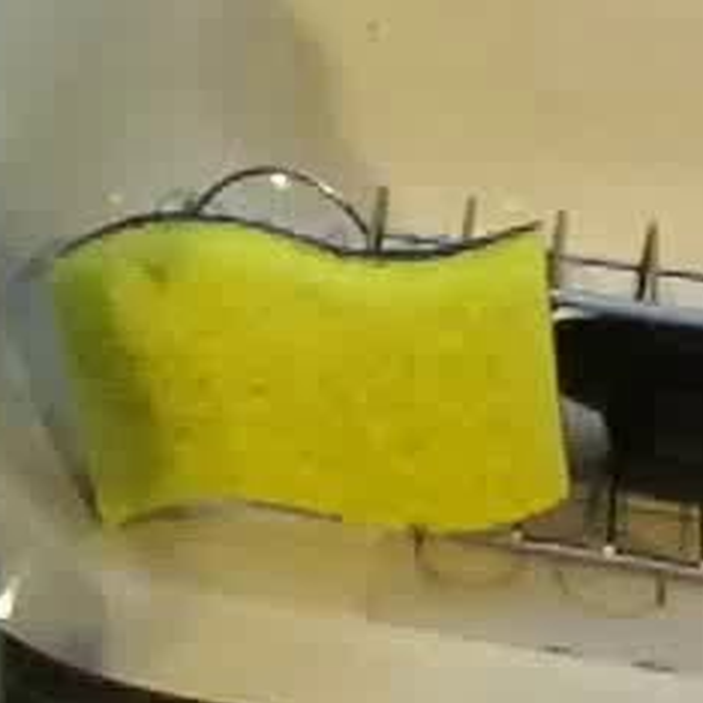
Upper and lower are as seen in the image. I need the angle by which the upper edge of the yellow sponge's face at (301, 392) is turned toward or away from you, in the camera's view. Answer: Toward me by 28°.
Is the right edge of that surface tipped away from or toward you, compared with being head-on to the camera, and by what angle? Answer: Toward me by 9°.
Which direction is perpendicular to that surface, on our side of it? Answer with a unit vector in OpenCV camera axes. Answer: (-0.11, 0.45, -0.88)
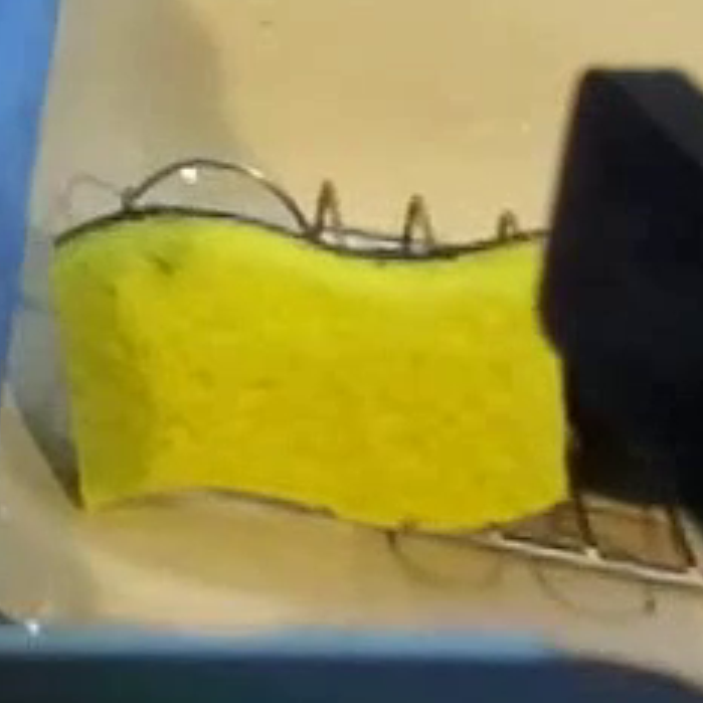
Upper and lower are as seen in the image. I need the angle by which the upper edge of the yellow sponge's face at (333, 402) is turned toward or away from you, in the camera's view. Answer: Toward me by 32°.
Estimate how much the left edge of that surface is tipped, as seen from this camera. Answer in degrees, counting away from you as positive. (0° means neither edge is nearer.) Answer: -5
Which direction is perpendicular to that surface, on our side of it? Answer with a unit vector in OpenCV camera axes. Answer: (0.08, 0.51, -0.86)
